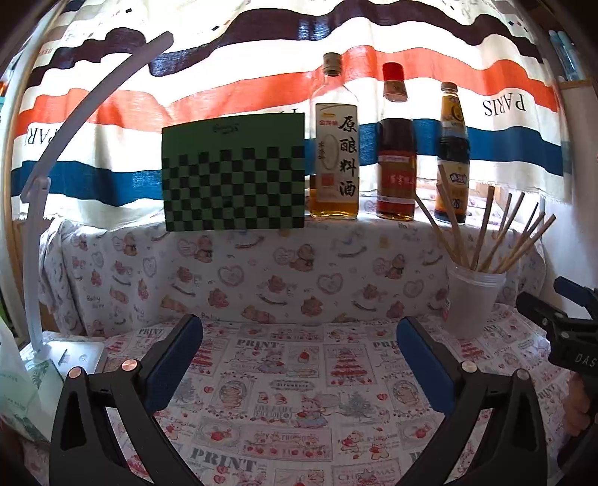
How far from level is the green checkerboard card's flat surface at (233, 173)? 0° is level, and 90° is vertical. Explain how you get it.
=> Normal (right, down, forward): (0.04, 0.30, -0.95)
Up: (0.00, -0.97, -0.24)
Result: 86°
